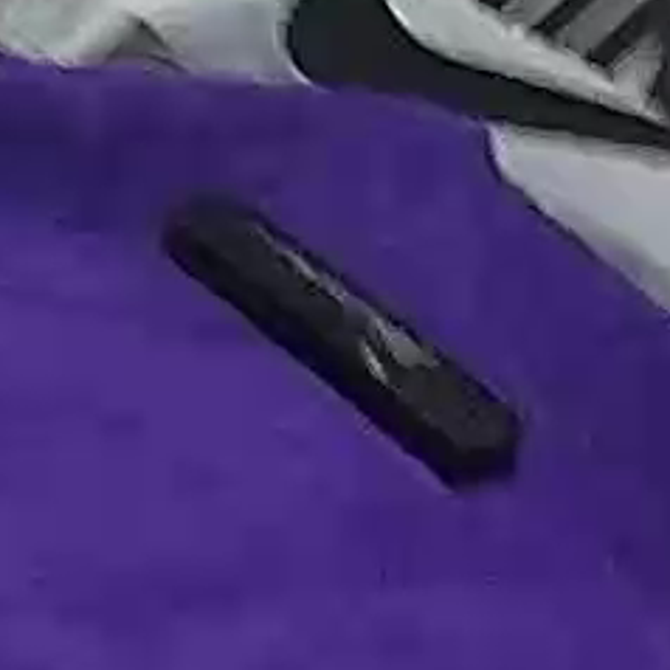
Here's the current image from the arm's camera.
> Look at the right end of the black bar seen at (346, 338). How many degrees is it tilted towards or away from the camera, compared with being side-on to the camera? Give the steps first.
Ends: right (510, 478); left (176, 206)
Axis, left to right (right, down, forward): x=0.67, y=0.54, z=-0.51
Result: 31° towards the camera.
